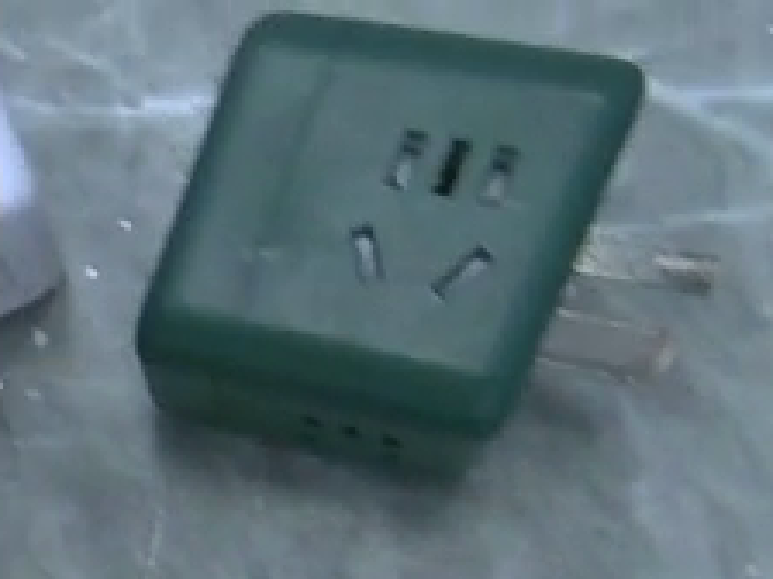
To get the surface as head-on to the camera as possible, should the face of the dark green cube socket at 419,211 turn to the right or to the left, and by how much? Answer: Turn it to the left by 5 deg
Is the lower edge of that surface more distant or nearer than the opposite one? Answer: Nearer
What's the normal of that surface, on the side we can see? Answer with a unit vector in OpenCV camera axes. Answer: x=0.07, y=-0.25, z=-0.97
